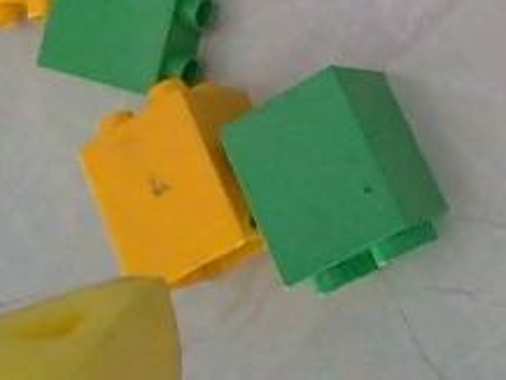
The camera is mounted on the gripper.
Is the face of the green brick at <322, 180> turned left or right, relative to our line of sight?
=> Left.
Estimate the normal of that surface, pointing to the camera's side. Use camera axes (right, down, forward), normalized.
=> x=-0.46, y=0.06, z=-0.88
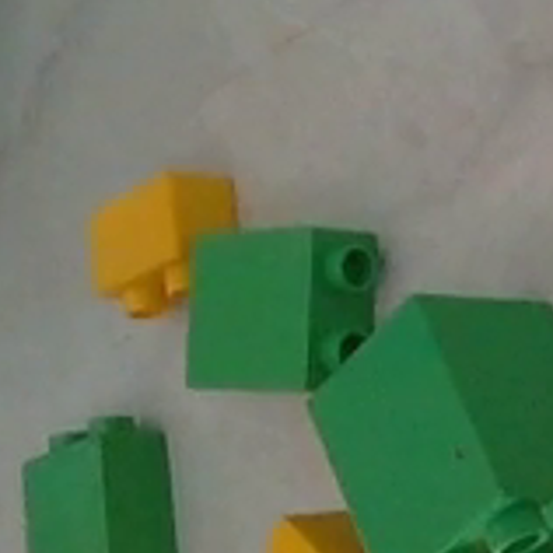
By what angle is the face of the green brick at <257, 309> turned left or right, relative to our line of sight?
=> 55° left.
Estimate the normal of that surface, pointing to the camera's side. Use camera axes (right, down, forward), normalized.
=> x=-0.81, y=-0.06, z=-0.59
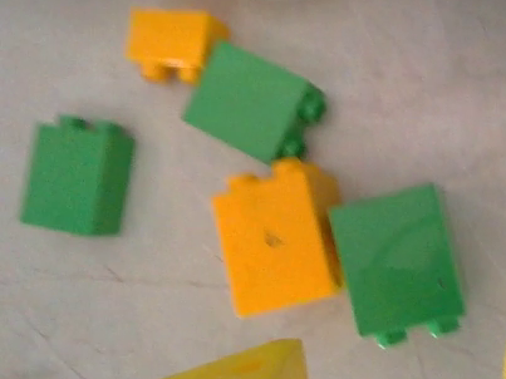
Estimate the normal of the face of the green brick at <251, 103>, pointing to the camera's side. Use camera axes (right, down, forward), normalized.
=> x=-0.44, y=-0.03, z=-0.90
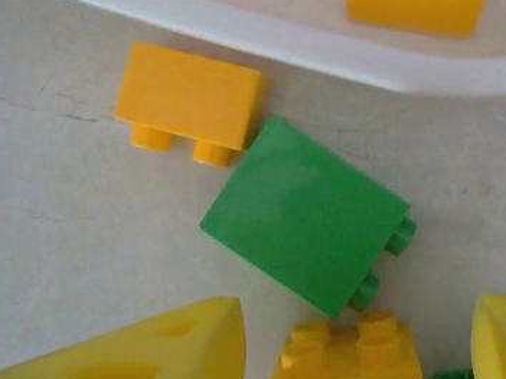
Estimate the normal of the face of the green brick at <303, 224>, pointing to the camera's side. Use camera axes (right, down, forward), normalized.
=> x=-0.19, y=0.08, z=-0.98
